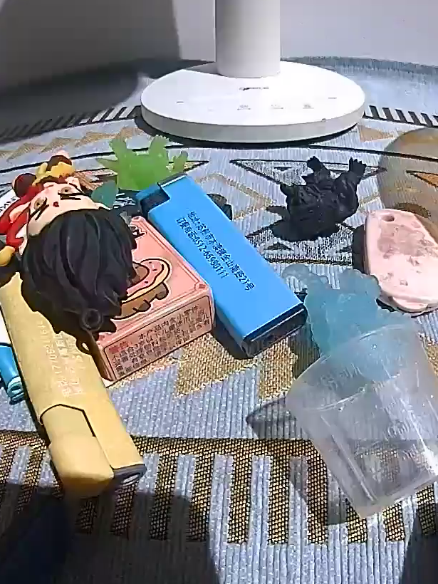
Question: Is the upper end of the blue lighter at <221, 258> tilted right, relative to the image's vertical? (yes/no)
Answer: No.

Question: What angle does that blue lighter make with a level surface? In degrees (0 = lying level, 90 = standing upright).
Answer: 11 degrees.

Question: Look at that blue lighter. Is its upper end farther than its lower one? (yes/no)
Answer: Yes.

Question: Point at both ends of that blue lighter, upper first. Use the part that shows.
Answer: <157, 177> and <284, 340>

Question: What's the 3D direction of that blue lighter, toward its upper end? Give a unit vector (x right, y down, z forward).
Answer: (-0.51, -0.70, 0.49)

